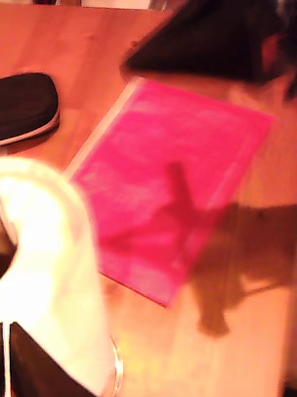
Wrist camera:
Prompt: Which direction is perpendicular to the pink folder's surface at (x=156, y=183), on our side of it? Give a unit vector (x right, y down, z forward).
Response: x=0.07, y=-0.57, z=-0.82

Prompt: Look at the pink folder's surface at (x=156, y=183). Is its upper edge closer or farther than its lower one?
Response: farther

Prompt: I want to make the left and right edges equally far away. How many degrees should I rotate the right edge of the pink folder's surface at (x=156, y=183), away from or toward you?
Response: turn it 6 degrees toward me

